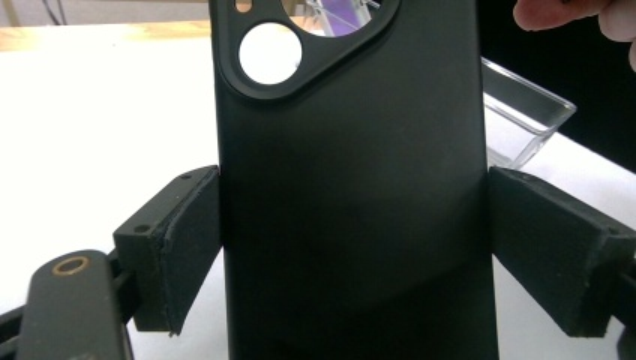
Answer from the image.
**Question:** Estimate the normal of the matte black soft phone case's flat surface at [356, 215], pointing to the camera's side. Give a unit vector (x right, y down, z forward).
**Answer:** [-0.10, -0.06, -0.99]

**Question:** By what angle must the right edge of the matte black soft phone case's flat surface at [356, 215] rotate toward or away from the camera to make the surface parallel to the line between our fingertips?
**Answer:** turn it 6 degrees away from the camera

